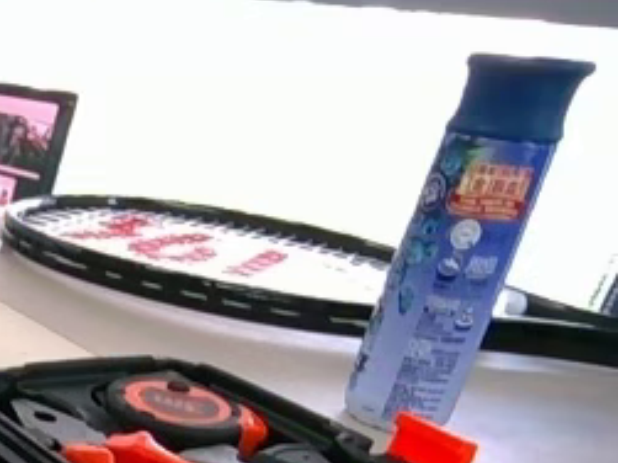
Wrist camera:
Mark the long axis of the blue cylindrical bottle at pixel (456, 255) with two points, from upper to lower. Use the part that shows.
(537, 57) and (386, 428)
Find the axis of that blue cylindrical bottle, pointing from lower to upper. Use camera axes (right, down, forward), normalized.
(0.24, -0.96, -0.16)
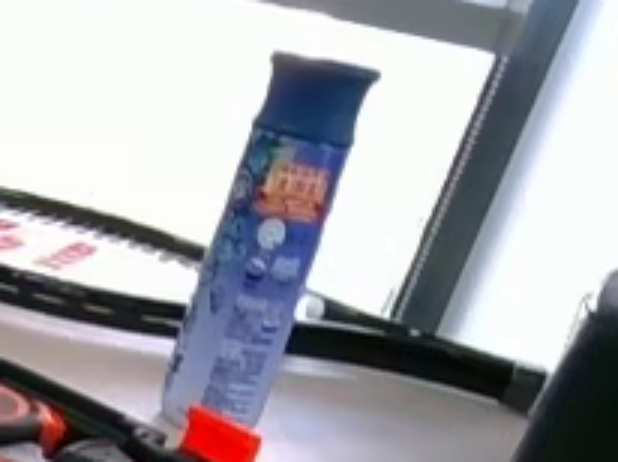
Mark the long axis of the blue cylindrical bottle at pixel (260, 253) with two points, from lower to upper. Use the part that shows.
(202, 429) and (323, 59)
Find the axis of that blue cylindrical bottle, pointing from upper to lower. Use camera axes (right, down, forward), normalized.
(-0.28, 0.96, 0.08)
